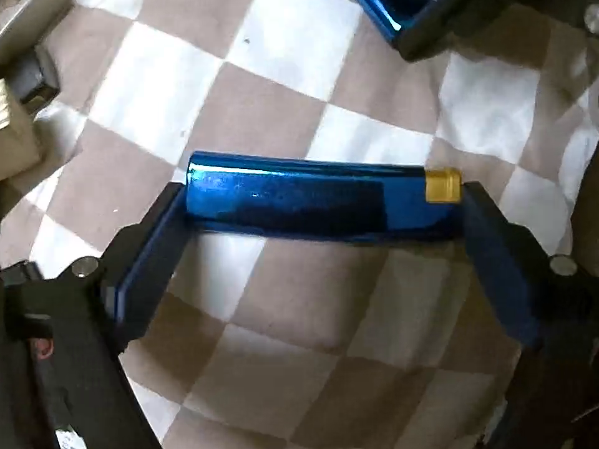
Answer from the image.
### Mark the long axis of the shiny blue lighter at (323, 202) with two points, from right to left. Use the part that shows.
(462, 205) and (185, 189)

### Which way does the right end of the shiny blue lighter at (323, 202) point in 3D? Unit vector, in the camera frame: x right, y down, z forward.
(1.00, 0.06, 0.03)

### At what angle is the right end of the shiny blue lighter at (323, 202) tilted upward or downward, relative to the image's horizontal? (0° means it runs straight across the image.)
down by 3 degrees

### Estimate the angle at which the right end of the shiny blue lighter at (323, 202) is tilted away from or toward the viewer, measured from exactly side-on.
away by 6 degrees

